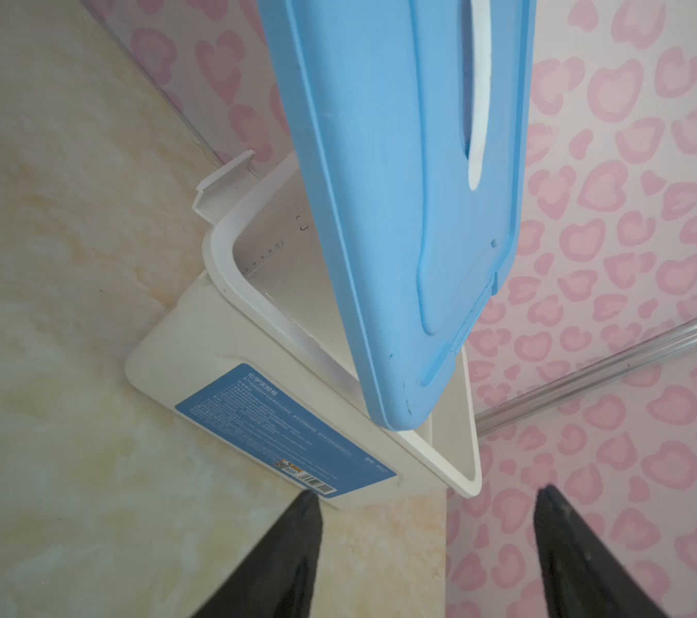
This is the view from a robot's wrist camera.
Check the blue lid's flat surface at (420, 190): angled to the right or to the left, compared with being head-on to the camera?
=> right
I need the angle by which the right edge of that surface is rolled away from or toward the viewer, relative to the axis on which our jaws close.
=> away by 61°
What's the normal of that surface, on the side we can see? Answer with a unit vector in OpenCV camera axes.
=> [0.77, 0.20, -0.61]
